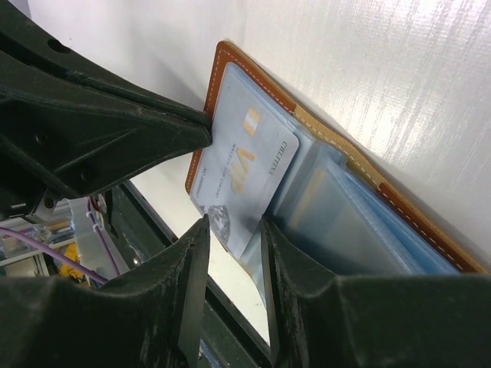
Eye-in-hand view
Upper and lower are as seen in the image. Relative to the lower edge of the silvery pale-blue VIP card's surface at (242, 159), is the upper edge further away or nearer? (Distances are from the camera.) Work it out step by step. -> Normal (right, down, forward): (-0.79, 0.18, -0.59)
Result: Nearer.
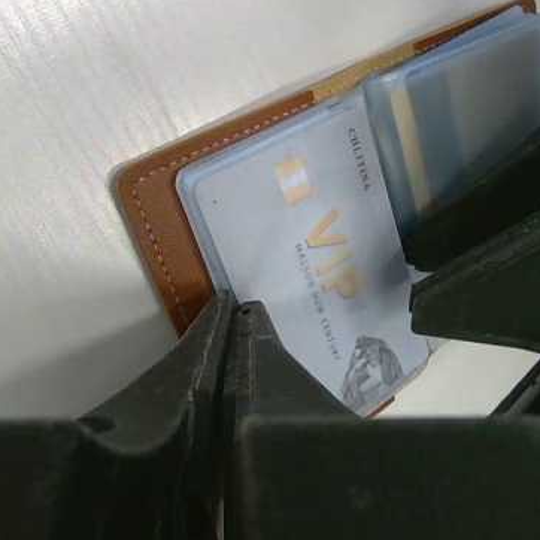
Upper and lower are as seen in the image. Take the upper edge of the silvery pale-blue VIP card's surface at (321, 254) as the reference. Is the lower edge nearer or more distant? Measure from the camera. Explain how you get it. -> Normal (right, down, forward): (0.51, 0.19, -0.84)
Result: More distant.
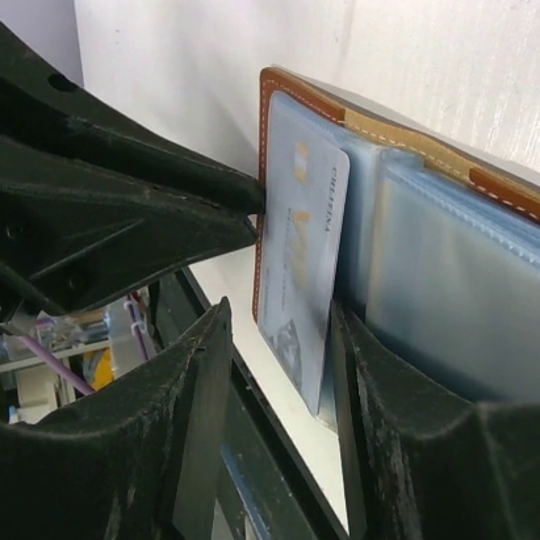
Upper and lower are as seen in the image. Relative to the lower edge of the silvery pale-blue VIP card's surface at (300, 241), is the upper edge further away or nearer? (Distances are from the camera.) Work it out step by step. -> Normal (right, down, forward): (-0.92, 0.15, -0.36)
Result: Nearer.
